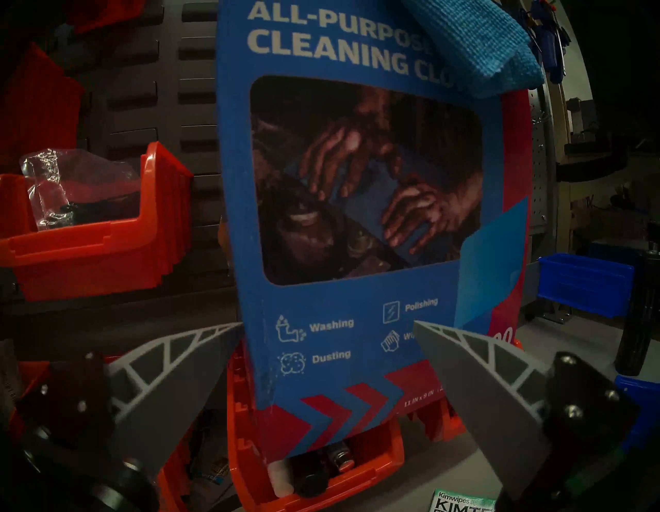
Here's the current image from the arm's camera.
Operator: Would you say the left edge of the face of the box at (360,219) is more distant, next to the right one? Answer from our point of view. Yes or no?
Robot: no
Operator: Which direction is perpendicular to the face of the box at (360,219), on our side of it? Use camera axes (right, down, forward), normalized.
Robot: [0.38, 0.18, -0.91]
